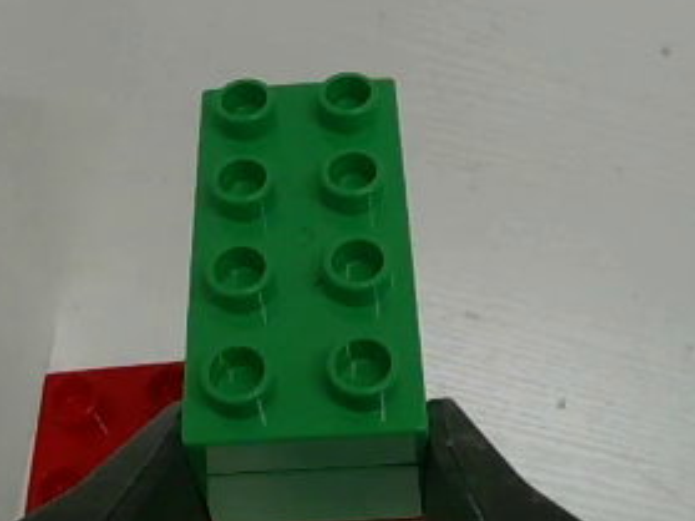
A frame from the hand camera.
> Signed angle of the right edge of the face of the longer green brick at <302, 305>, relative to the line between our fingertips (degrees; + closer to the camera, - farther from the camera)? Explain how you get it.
Normal (right, down, forward): x=-0.04, y=-0.50, z=-0.86
Line between the fingertips: x=1.00, y=-0.01, z=-0.01
Result: 1
